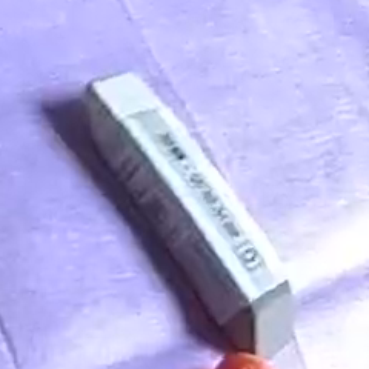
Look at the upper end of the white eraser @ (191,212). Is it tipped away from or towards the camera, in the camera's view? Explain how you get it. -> Ends: upper (95,80); lower (279,348)
Axis, lower to upper (right, down, forward): x=-0.58, y=-0.79, z=0.21
Result: away
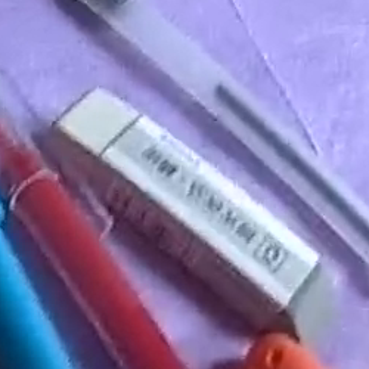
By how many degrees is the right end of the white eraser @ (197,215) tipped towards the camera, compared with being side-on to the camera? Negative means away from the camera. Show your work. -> Ends: right (326,323); left (64,112)
Axis, left to right (right, down, forward): x=0.79, y=0.61, z=-0.11
Result: 5
